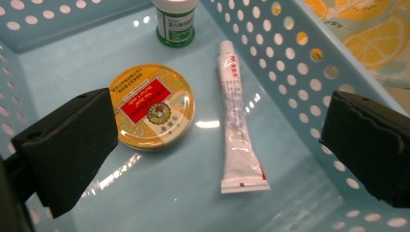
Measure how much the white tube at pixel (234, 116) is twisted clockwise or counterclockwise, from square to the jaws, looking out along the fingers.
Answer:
5° CCW
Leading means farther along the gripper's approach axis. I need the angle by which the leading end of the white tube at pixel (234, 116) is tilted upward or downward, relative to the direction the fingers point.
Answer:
54° up
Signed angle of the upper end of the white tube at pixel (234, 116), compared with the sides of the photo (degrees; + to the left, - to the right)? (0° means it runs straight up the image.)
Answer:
7
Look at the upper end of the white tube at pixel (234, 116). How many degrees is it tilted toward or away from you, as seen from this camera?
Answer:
20° away
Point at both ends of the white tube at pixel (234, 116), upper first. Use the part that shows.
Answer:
(225, 40) and (244, 192)
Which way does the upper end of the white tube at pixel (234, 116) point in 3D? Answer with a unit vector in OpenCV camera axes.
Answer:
[-0.08, -0.94, 0.32]
